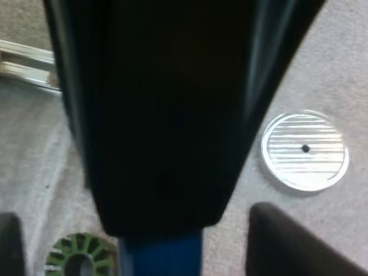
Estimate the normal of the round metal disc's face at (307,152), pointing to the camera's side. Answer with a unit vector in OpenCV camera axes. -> (-0.03, -0.25, -0.97)
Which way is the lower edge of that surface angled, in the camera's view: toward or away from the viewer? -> Toward.
